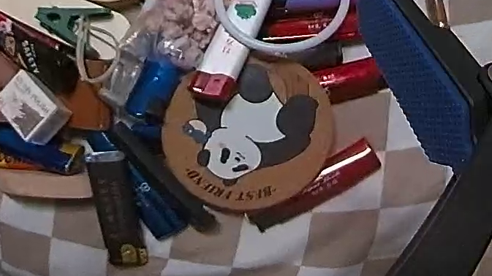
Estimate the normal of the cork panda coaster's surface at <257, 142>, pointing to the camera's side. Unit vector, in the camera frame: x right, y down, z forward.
(-0.02, 0.04, -1.00)
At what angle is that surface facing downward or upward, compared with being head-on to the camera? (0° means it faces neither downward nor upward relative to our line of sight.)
down by 3 degrees
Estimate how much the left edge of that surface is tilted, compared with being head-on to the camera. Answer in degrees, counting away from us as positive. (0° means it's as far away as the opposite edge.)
0
